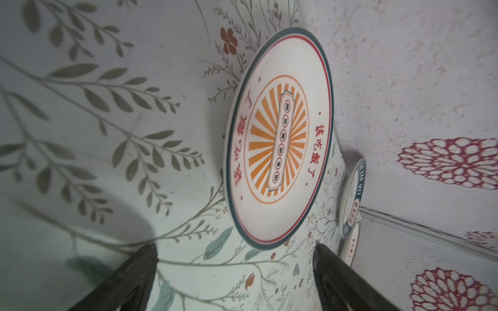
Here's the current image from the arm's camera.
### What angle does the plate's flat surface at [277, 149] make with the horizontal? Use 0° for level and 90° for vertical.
1°

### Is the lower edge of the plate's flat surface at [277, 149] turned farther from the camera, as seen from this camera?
yes

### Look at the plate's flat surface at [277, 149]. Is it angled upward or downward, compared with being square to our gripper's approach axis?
up

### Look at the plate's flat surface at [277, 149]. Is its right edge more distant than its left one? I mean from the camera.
yes

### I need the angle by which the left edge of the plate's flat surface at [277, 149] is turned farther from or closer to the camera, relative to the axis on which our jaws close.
44° closer

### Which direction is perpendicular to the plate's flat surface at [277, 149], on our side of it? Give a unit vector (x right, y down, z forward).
[0.75, 0.19, -0.63]

